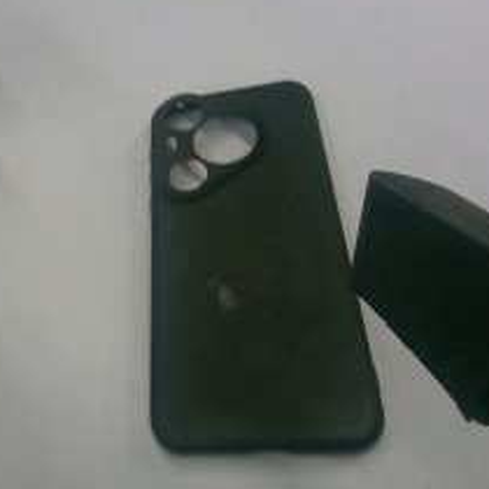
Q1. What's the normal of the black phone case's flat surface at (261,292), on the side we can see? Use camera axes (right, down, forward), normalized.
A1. x=-0.07, y=-0.46, z=-0.88

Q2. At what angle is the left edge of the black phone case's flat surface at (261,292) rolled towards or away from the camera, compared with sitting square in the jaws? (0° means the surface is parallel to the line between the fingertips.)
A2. away by 16°

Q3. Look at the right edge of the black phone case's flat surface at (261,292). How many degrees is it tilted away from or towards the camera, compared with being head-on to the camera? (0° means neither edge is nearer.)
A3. towards by 2°

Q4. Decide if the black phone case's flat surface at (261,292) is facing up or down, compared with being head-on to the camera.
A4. up

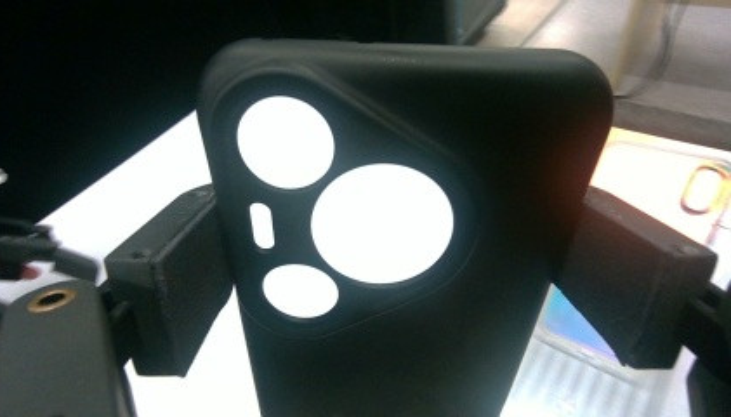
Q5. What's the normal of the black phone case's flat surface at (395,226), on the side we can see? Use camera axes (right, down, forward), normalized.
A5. x=0.00, y=0.39, z=-0.92

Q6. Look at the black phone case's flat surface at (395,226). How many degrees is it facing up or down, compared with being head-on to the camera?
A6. down by 26°

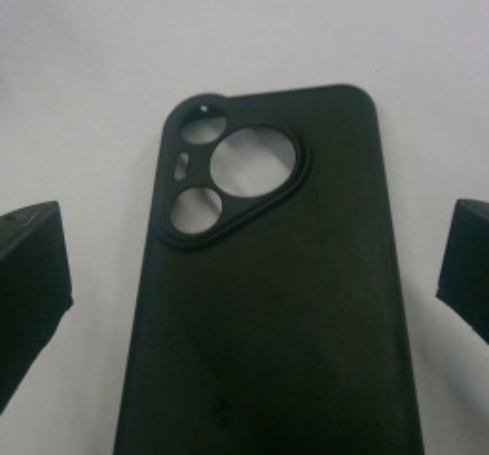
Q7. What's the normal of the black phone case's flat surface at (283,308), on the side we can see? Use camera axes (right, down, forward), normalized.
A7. x=-0.17, y=-0.45, z=-0.88

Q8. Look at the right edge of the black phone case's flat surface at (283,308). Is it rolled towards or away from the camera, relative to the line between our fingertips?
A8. towards

